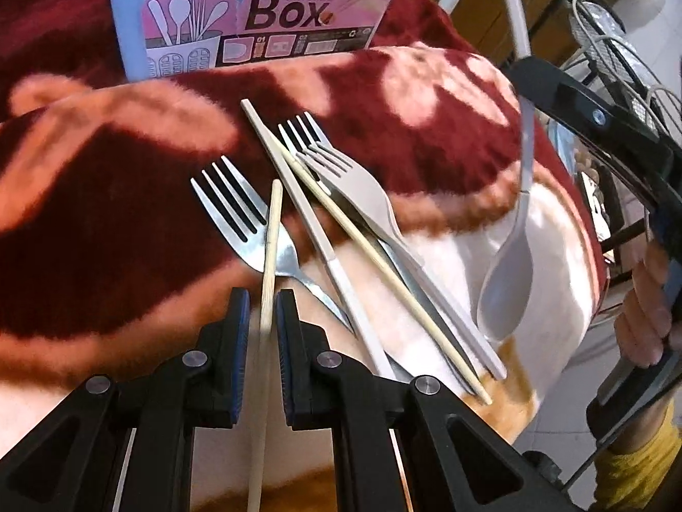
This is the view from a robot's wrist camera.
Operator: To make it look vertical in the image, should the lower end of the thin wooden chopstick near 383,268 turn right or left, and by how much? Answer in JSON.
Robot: {"turn": "left", "degrees": 40}
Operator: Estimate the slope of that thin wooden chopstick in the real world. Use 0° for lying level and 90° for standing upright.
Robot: 2 degrees.
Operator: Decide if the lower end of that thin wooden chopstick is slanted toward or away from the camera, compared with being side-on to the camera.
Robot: Away.
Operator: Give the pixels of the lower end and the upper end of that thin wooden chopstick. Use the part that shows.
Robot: 488,405 and 266,136
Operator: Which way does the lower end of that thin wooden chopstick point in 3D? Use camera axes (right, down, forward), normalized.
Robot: [0.65, 0.75, 0.09]
